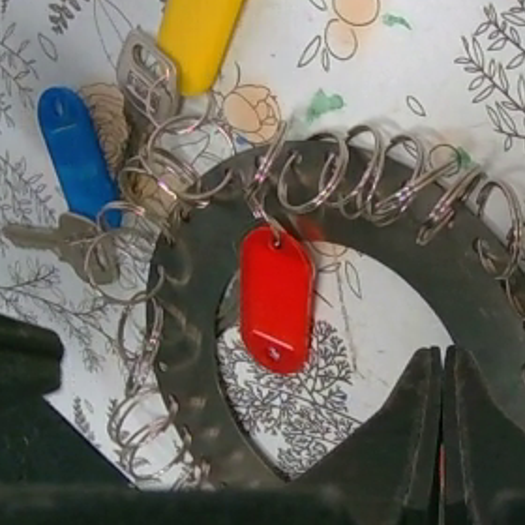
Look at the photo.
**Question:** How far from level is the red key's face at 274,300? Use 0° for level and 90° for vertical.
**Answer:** 5°.

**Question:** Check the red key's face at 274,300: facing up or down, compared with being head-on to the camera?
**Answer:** Down.

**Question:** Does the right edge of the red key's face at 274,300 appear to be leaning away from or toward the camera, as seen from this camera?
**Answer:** Toward.

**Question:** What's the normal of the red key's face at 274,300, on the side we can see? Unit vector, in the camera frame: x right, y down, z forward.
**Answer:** (-0.55, 0.35, -0.76)

